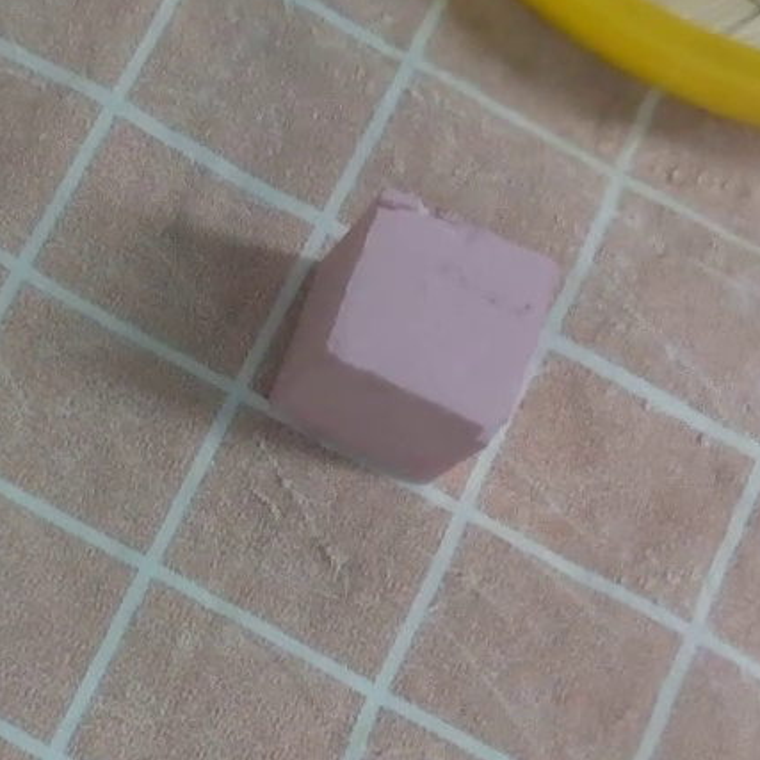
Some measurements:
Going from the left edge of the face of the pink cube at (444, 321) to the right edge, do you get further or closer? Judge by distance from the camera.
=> further
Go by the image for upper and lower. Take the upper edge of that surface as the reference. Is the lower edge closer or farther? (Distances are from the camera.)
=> closer
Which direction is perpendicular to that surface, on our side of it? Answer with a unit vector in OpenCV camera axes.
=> [0.35, -0.34, -0.87]
